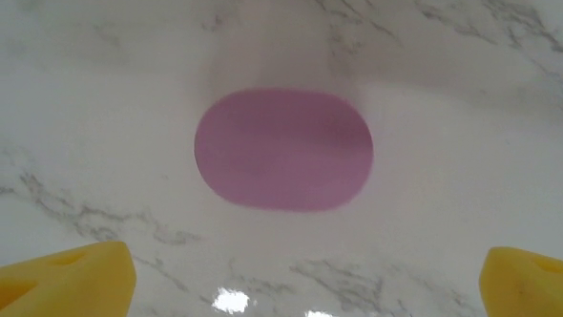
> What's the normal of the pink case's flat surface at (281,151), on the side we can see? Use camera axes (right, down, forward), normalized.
[-0.14, 0.23, -0.96]
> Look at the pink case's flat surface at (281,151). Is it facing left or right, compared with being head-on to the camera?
left
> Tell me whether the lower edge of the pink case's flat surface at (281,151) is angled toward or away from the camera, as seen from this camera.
away
